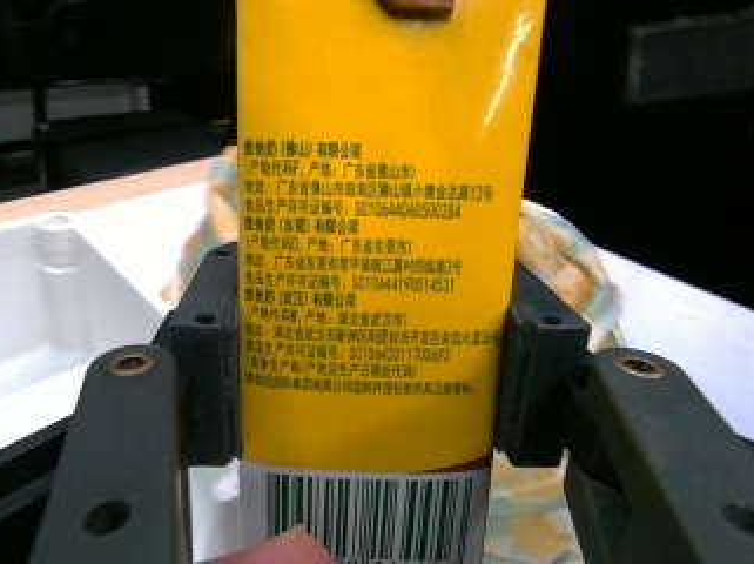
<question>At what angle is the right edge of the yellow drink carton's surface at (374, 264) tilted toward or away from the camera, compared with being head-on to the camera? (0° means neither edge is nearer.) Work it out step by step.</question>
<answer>Normal (right, down, forward): [0.10, 0.18, -0.98]
Result: Away from the camera by 6 degrees.</answer>
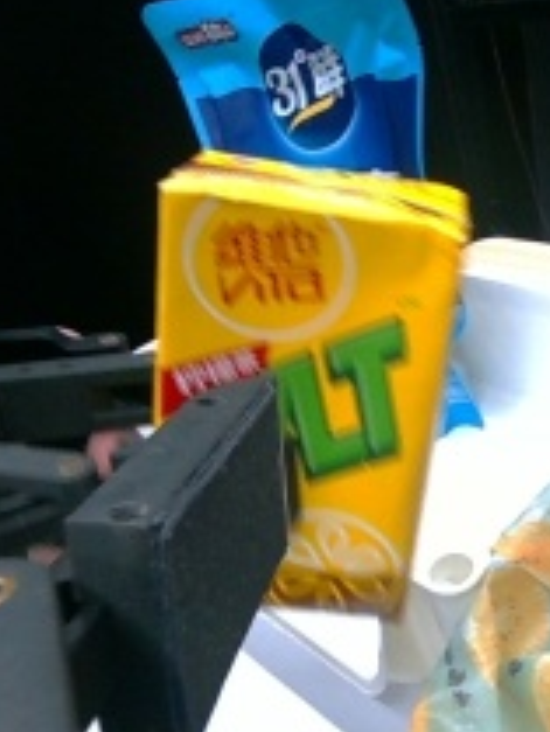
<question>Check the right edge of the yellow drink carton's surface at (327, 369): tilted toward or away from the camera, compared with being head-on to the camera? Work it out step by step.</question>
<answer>Normal (right, down, forward): [-0.27, 0.31, -0.91]
Result: Toward the camera.</answer>
